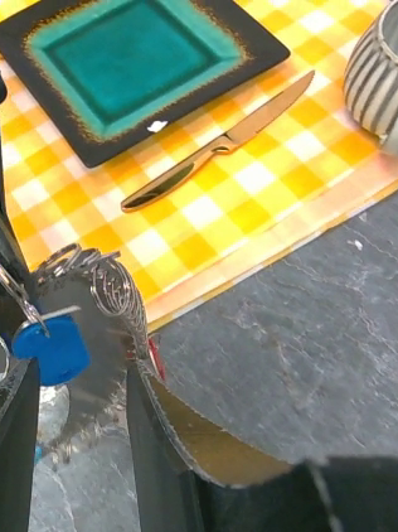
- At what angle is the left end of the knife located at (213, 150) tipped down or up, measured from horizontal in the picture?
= down by 35 degrees
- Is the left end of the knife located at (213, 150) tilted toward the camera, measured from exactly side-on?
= yes
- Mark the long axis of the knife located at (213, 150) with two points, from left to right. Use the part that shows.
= (123, 212) and (316, 79)
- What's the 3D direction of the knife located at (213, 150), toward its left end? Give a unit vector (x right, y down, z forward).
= (-0.76, 0.56, -0.33)
